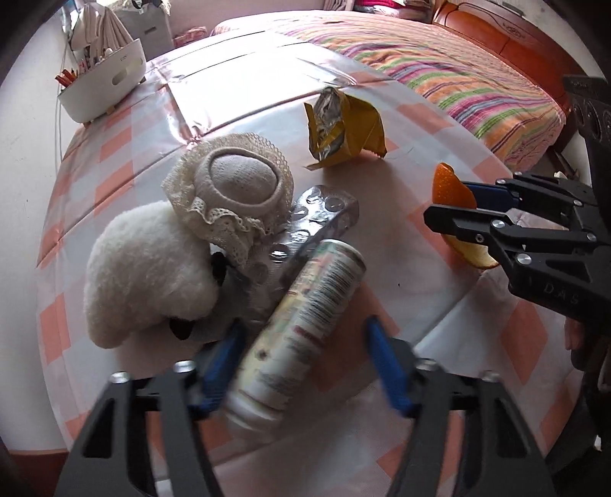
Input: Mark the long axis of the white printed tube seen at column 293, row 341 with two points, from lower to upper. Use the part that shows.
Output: column 237, row 435 and column 345, row 243
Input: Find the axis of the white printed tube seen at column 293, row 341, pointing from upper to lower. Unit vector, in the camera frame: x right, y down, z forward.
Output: [-0.47, 0.78, -0.42]
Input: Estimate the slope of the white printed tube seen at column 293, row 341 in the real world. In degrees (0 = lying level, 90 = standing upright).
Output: 2 deg
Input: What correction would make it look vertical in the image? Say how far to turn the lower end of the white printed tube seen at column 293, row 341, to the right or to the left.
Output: Turn it right by 29 deg
